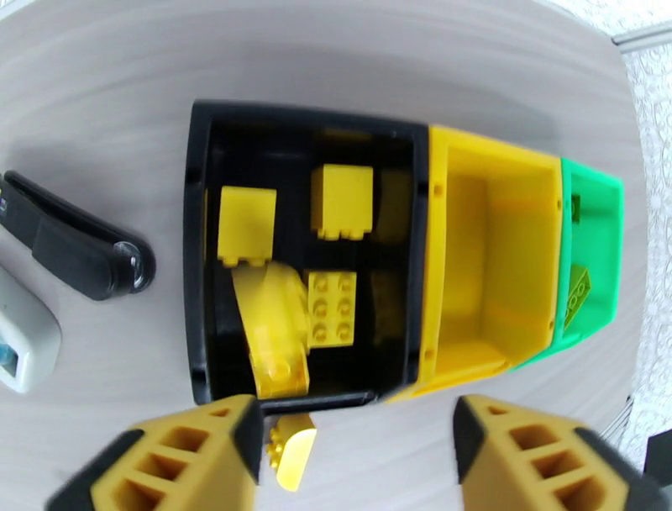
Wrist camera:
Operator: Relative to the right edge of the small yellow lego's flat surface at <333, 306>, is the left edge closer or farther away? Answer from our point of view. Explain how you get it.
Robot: Normal (right, down, forward): x=0.31, y=0.07, z=-0.95
Result: Closer.
